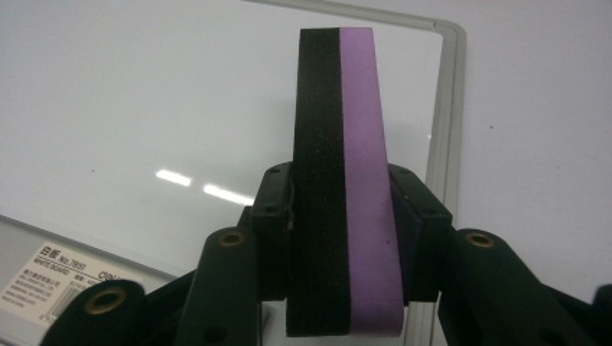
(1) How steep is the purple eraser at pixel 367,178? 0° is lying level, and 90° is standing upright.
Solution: 2°
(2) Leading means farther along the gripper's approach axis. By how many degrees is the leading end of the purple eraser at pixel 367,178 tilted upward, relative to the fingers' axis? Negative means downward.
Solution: 43
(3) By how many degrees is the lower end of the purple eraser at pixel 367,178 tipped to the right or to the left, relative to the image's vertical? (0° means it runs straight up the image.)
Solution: 5° right
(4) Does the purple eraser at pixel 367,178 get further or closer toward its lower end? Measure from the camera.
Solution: Closer
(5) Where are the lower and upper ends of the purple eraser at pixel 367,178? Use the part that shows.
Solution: 379,334 and 355,27
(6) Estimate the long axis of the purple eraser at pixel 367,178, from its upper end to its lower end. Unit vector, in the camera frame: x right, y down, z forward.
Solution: (-0.03, 0.87, -0.50)
